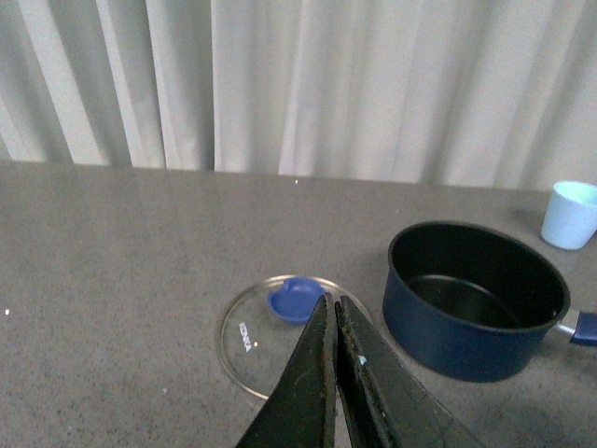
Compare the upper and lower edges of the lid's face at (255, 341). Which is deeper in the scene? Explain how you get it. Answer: Normal (right, down, forward): x=0.02, y=-0.85, z=-0.53
Result: the upper edge
